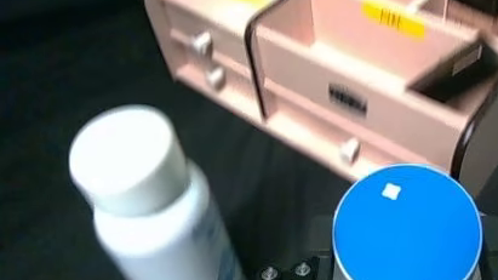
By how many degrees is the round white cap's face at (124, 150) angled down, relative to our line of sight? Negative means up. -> -34
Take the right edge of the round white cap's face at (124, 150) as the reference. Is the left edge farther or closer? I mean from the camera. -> Farther
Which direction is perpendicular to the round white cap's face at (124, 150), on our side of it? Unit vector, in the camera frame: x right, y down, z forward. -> (-0.14, -0.54, -0.83)
